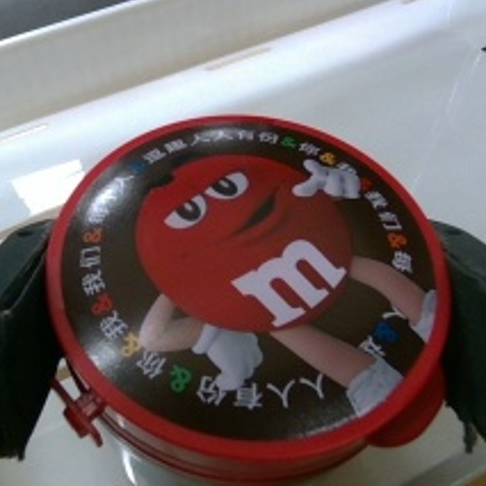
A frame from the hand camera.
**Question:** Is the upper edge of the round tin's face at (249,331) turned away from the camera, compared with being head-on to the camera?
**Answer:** yes

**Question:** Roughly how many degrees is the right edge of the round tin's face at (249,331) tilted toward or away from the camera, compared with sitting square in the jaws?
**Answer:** away by 1°

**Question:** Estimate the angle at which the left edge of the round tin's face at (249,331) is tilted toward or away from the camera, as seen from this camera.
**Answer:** toward by 7°

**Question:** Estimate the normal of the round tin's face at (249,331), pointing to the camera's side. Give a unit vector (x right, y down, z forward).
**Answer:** (0.10, -0.53, -0.84)

